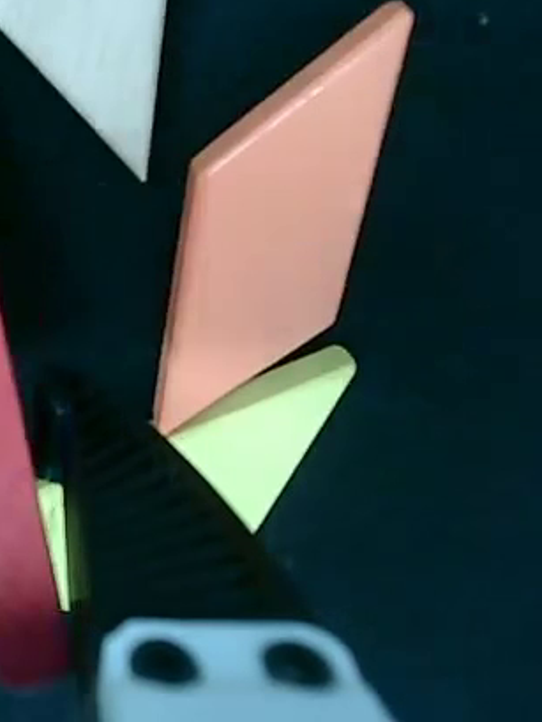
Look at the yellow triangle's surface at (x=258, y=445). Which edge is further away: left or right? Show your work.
Normal (right, down, forward): x=0.27, y=0.56, z=-0.79
Result: Right
